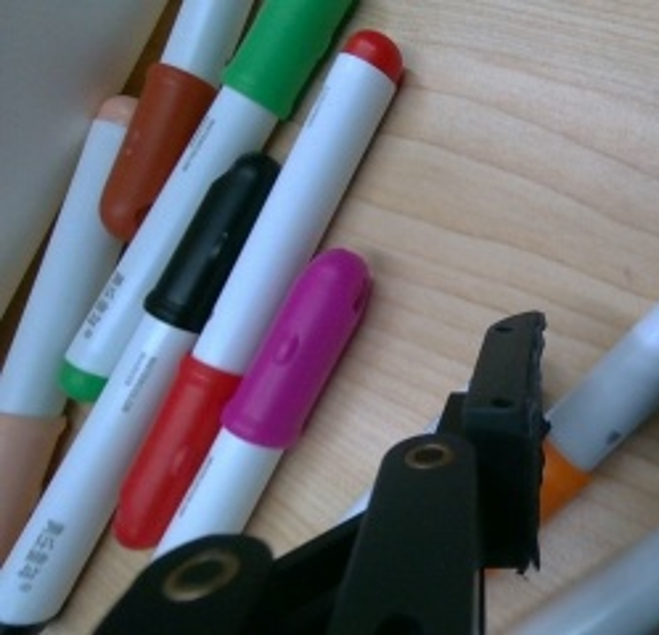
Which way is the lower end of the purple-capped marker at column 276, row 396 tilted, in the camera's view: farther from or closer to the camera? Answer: Farther
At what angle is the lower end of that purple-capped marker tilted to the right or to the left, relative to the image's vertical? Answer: 29° left
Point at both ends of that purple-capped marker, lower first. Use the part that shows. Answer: column 184, row 564 and column 354, row 254
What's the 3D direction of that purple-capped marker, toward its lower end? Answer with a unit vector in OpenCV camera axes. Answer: (-0.45, 0.88, 0.18)
